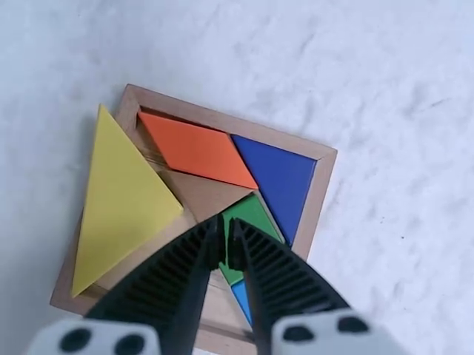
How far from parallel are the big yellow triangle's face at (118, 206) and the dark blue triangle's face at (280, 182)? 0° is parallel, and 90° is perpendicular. 4 degrees
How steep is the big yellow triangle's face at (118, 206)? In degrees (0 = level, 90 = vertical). 5 degrees
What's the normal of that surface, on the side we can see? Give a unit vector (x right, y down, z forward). x=0.12, y=-0.02, z=-0.99
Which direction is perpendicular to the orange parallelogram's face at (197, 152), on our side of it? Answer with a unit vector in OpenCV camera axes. x=0.05, y=-0.03, z=-1.00
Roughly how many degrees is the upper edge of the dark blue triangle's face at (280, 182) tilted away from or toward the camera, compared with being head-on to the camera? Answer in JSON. {"direction": "away", "degrees": 1}
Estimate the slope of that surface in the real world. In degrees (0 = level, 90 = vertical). 1 degree
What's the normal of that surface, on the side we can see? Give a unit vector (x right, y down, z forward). x=0.05, y=-0.04, z=-1.00
